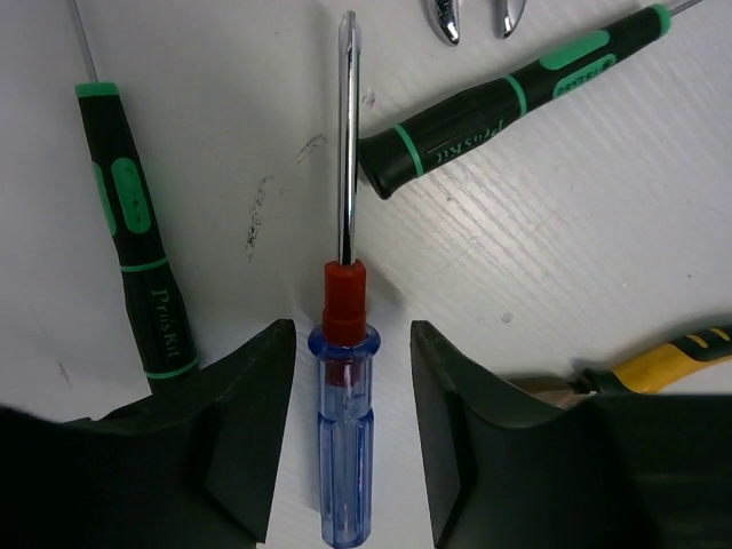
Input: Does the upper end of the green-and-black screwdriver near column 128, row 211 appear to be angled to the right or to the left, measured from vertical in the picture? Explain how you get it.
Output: Ends: upper column 74, row 0; lower column 174, row 386
Result: To the left
